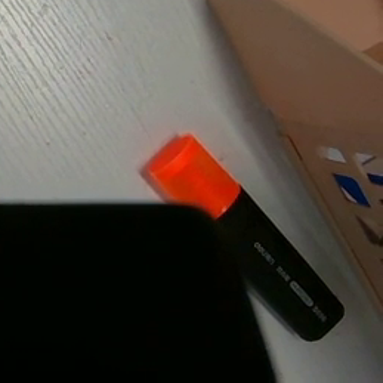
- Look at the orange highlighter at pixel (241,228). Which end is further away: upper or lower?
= lower
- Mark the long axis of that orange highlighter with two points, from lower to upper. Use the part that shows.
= (332,330) and (167,144)
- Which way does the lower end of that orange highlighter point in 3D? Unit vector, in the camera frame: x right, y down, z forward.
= [0.57, 0.70, 0.43]
